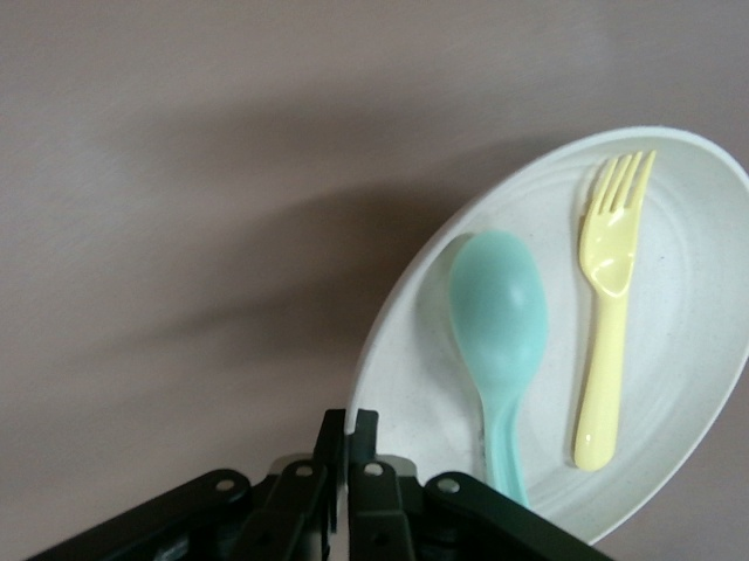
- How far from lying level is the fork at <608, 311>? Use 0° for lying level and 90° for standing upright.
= 4°
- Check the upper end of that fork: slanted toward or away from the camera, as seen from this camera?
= toward
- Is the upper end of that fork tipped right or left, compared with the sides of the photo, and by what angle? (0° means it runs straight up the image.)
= right by 3°
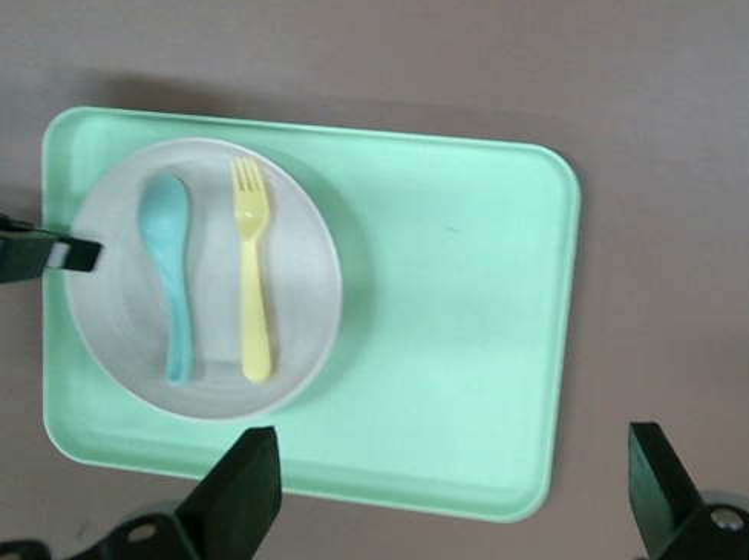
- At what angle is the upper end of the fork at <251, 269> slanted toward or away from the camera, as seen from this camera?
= toward by 11°
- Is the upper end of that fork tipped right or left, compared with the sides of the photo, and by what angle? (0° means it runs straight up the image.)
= left by 2°
